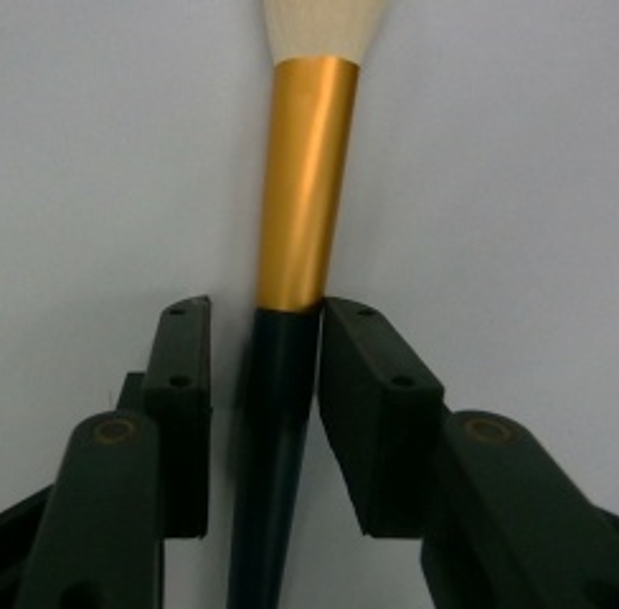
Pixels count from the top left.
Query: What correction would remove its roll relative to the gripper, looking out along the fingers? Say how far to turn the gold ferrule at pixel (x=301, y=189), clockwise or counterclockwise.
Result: Turn it CCW by 5 deg
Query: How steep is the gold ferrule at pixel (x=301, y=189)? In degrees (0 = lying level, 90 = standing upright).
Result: 3 deg
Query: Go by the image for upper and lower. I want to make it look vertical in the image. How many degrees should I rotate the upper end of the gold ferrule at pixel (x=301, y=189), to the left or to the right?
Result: Turn it left by 6 deg
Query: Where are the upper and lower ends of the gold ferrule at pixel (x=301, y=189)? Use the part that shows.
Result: (x=314, y=55) and (x=288, y=311)
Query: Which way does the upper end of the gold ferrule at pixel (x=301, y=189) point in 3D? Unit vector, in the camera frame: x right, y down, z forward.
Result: x=0.10, y=-0.99, z=-0.09
